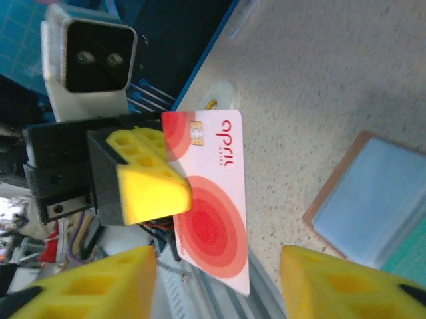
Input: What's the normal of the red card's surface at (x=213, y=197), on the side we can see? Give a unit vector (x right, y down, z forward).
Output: x=-0.70, y=0.20, z=-0.69
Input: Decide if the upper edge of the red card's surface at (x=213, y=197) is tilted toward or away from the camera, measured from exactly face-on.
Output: Toward
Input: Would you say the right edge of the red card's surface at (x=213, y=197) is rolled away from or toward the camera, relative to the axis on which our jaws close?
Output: Toward
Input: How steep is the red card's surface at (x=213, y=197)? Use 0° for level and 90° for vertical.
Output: 34°
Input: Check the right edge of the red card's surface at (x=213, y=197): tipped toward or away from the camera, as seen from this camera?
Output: Toward
